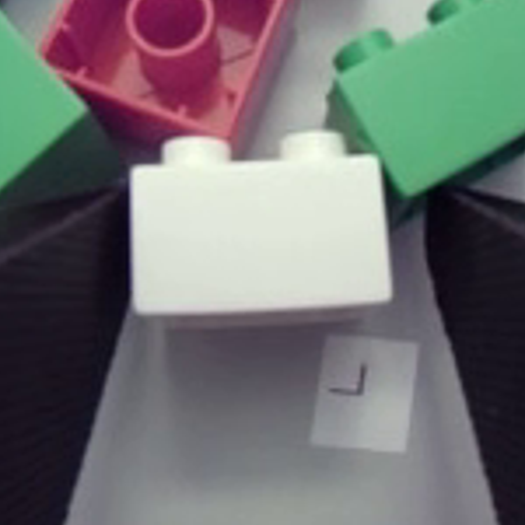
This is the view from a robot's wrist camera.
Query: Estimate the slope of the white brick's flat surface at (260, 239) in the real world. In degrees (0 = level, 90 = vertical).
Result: 4°
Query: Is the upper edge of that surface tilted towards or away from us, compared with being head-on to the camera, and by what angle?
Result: 6° away from us
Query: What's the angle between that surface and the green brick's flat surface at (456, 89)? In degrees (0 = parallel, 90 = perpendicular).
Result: 2°
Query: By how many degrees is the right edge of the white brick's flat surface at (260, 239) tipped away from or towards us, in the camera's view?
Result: 3° towards us
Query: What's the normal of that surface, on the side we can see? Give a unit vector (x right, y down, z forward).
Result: [-0.04, -0.07, -1.00]
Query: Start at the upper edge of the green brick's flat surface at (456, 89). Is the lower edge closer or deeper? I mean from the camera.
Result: Closer
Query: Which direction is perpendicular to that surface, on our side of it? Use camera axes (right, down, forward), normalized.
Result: [-0.01, -0.09, -1.00]
